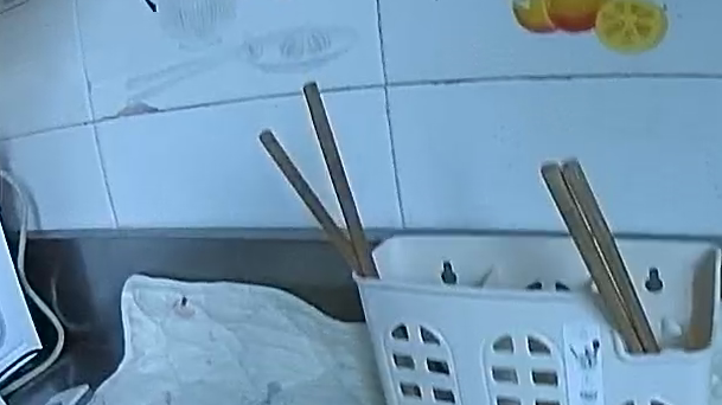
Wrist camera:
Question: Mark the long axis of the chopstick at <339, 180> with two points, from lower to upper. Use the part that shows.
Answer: <372, 279> and <309, 82>

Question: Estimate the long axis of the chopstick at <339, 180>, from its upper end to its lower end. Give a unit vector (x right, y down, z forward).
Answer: (0.31, 0.93, 0.20)

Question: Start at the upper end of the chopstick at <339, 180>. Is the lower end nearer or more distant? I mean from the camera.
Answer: more distant

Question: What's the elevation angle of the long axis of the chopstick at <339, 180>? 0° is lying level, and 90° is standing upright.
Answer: 80°

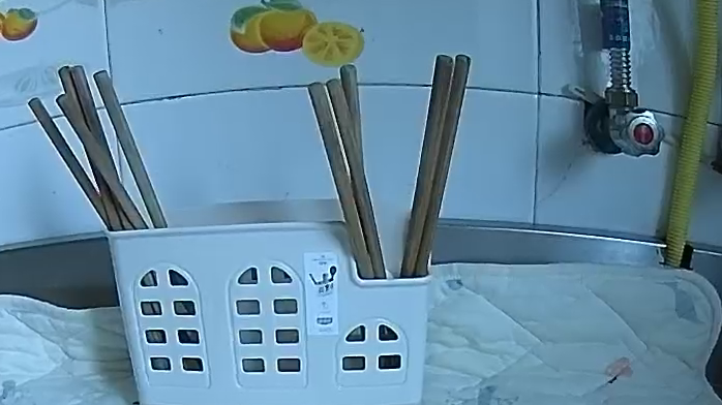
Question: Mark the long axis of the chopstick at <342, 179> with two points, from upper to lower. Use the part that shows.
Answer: <315, 82> and <366, 277>

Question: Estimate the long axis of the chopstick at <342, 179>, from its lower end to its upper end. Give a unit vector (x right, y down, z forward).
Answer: (-0.16, -0.75, -0.64)

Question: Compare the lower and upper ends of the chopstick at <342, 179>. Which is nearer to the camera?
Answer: upper

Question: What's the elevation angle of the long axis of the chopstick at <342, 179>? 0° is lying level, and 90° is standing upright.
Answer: 59°

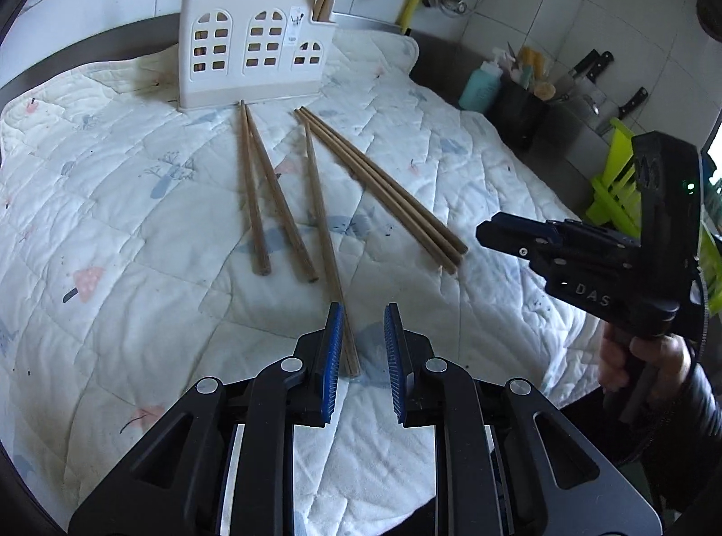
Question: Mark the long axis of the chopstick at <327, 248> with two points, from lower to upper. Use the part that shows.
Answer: <356, 376> and <304, 118>

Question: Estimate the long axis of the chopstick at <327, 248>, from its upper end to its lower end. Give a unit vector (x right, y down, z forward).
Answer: (0.23, 0.84, -0.48)

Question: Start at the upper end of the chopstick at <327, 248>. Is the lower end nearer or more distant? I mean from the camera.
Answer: nearer

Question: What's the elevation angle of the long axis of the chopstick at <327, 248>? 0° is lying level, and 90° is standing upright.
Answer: 1°

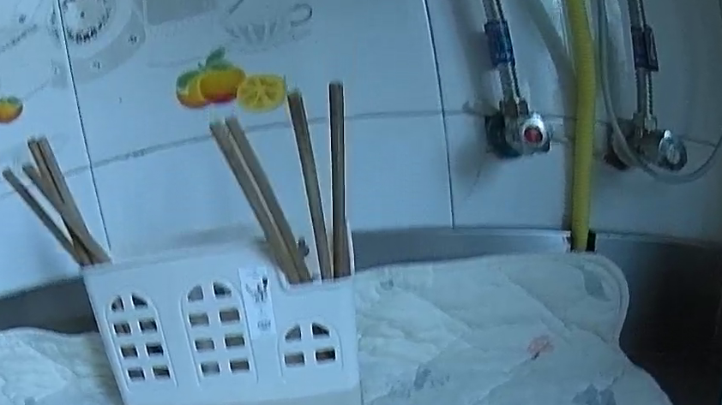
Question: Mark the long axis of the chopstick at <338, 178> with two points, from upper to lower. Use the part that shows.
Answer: <335, 81> and <340, 277>

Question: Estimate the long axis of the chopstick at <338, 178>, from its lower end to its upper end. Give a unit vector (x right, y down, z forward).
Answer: (0.02, -0.86, -0.51)

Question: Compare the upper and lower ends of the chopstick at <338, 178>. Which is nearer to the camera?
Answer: upper

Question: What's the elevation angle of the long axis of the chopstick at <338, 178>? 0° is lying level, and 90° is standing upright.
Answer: 66°

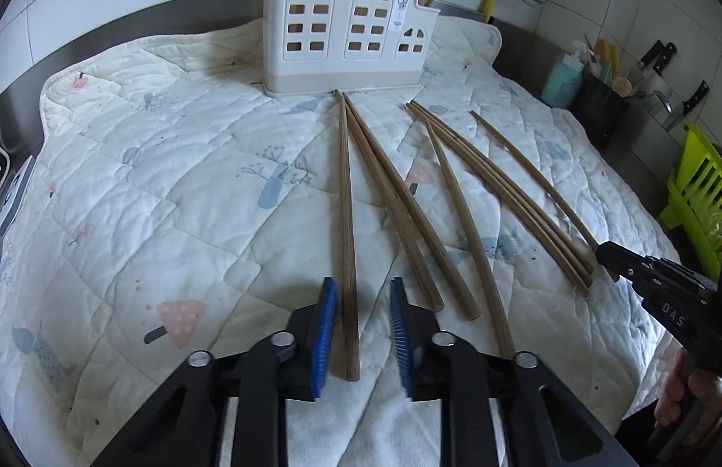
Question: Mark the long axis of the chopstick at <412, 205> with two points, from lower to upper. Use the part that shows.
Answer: <475, 318> and <342, 95>

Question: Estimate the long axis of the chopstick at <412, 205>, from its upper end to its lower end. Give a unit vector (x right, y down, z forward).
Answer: (0.34, 0.79, -0.51)

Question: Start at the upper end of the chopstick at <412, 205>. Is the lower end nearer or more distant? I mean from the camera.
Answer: nearer

